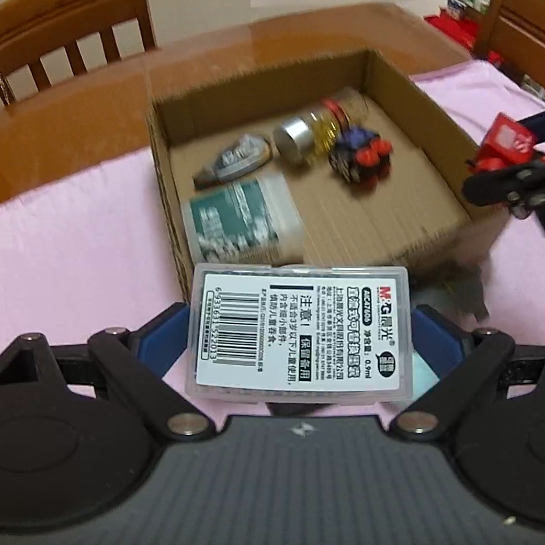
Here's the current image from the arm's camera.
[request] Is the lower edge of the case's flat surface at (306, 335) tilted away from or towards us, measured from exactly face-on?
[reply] Towards us
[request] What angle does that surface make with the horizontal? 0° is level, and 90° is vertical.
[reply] 10°
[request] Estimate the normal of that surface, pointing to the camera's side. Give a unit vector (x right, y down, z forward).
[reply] x=-0.06, y=-0.31, z=-0.95
